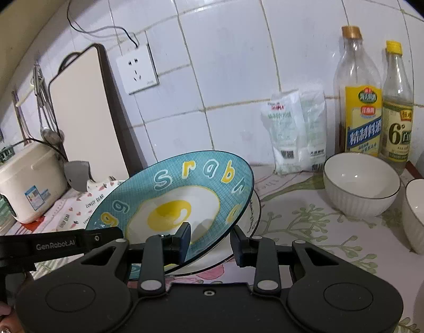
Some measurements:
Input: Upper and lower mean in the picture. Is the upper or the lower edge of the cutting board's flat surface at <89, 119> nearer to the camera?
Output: upper
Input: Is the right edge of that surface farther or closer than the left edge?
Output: closer
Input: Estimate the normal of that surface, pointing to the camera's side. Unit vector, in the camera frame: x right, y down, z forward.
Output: (-0.29, 0.37, -0.88)
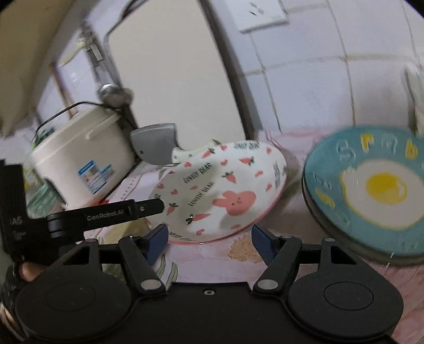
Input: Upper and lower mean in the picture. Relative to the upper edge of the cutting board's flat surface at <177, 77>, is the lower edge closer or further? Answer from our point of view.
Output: further
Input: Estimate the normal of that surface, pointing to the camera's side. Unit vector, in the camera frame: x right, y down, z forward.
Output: (-0.46, 0.49, -0.74)
